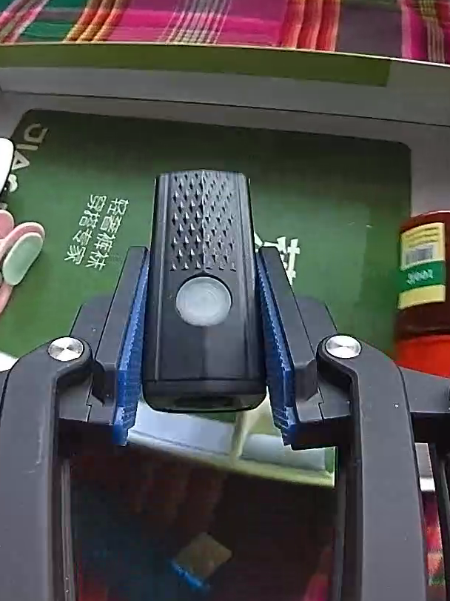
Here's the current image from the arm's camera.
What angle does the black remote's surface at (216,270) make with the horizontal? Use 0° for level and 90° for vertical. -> 6°
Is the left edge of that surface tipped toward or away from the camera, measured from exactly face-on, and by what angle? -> away by 2°
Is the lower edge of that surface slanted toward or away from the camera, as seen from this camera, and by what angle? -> toward by 28°
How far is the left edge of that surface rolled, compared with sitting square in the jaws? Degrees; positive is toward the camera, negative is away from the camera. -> -4
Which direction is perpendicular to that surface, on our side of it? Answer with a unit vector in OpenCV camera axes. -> x=-0.02, y=-0.42, z=-0.91
